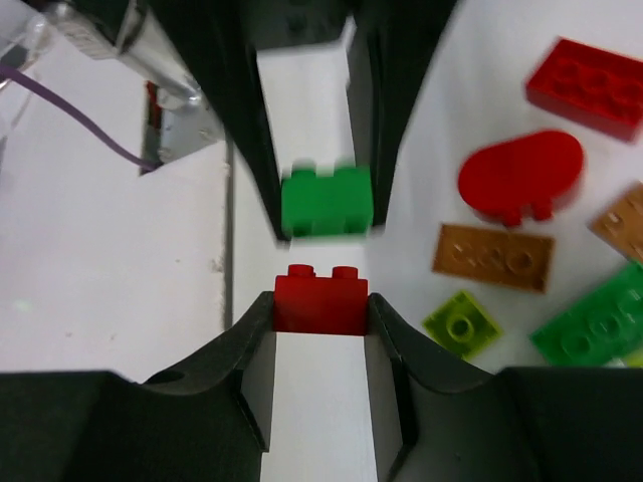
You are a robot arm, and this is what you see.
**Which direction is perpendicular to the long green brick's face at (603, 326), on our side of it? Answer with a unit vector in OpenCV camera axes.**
(-0.54, -0.24, -0.81)

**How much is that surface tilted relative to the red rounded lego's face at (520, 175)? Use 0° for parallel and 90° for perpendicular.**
2°.

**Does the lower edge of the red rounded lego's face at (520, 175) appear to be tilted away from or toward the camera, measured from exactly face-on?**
Toward the camera.

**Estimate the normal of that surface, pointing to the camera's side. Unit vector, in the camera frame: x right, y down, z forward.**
(-0.52, -0.21, -0.83)

